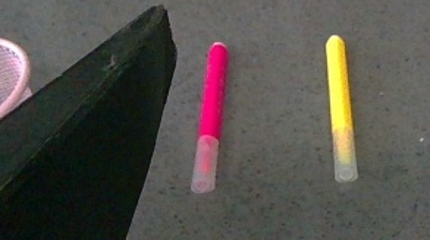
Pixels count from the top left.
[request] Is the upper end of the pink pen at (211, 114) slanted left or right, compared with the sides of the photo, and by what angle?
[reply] right by 7 deg
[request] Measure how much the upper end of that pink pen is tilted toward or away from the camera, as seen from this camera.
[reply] away by 37 deg
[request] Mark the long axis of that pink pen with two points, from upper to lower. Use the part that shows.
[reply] (219, 43) and (202, 192)
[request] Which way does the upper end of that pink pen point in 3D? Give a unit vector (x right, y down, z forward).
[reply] (0.06, -0.80, 0.59)
